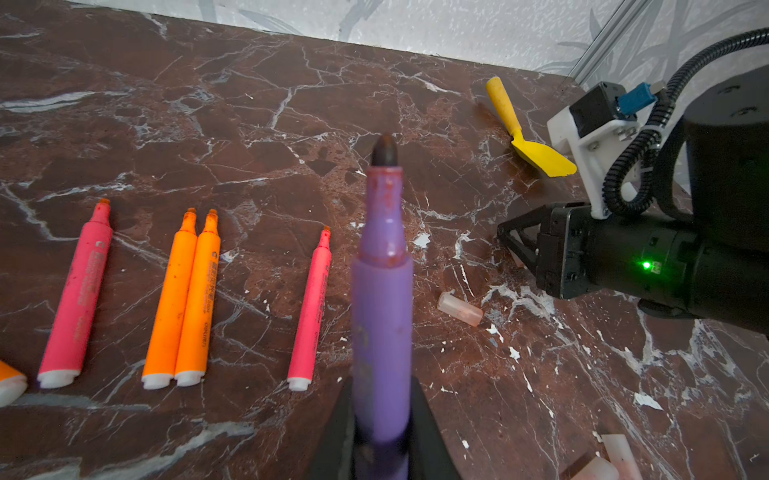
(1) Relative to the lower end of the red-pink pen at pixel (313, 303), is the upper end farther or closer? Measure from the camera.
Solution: Farther
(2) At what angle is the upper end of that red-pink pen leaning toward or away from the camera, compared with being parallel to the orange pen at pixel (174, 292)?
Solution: 0 degrees
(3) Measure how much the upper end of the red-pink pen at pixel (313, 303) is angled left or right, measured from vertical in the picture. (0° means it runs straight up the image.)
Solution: 10 degrees right
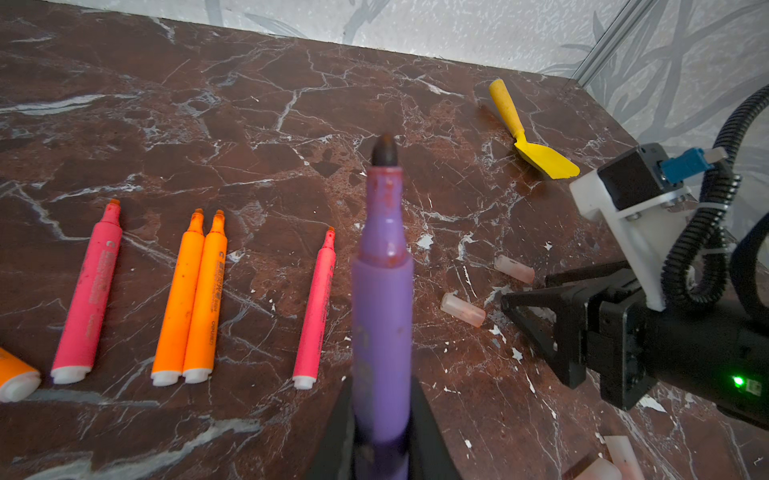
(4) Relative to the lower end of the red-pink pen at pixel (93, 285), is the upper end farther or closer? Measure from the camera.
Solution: Farther
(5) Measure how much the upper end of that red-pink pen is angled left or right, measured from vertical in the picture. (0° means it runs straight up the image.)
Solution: 14 degrees right
